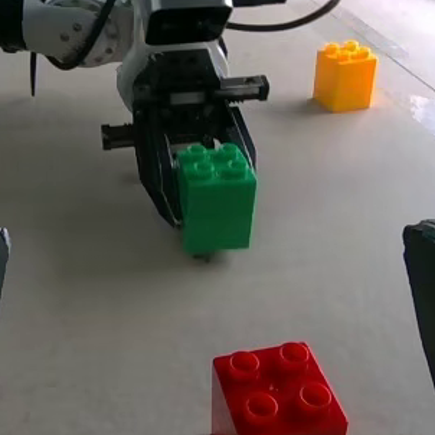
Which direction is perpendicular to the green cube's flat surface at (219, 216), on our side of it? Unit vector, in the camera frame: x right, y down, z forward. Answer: (0.14, 0.61, -0.78)
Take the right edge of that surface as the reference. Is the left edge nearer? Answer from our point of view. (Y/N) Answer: Y
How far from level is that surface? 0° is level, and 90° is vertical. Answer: 87°.
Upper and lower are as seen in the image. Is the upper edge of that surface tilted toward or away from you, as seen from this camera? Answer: Toward me.
